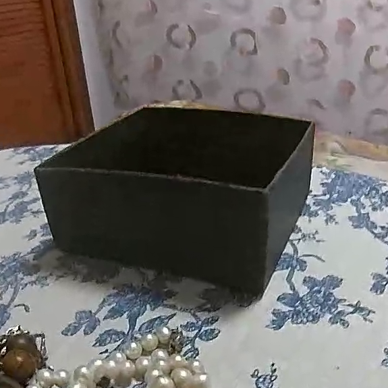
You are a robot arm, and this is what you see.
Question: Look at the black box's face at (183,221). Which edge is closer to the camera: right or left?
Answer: The right edge

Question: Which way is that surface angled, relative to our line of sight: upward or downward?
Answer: Down

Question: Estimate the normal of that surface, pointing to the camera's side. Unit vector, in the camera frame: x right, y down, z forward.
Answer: (-0.39, 0.43, -0.82)

